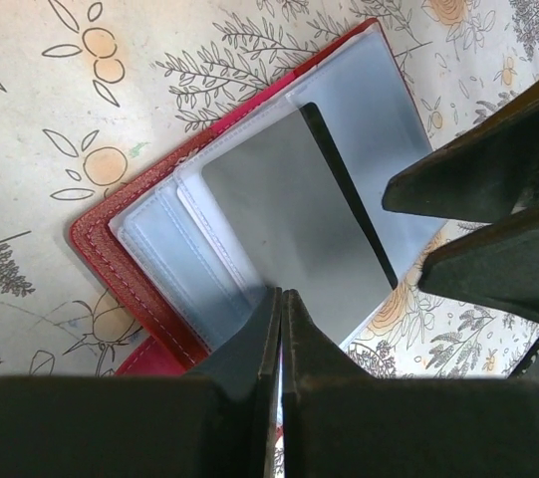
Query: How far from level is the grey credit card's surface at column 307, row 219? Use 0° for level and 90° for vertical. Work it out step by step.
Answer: Normal (right, down, forward): x=0.54, y=-0.02, z=-0.84
Up: x=0.56, y=-0.03, z=-0.83
Result: 1 degree
